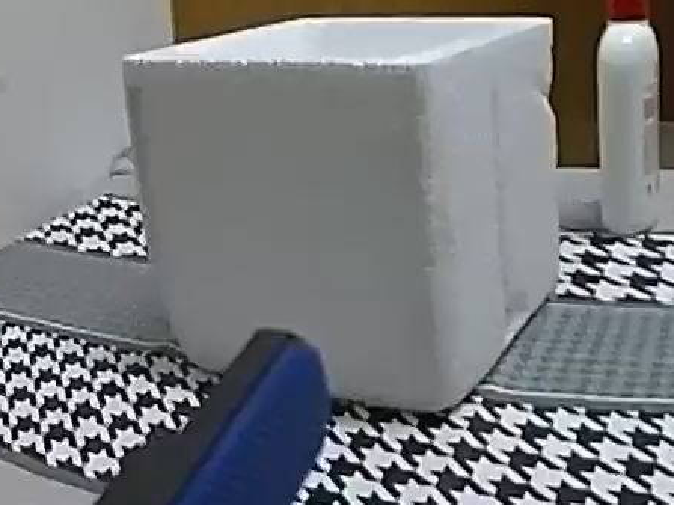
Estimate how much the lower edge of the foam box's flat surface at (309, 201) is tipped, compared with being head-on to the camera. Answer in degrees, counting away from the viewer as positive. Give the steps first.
Normal (right, down, forward): [-0.49, 0.34, -0.80]
Result: 20
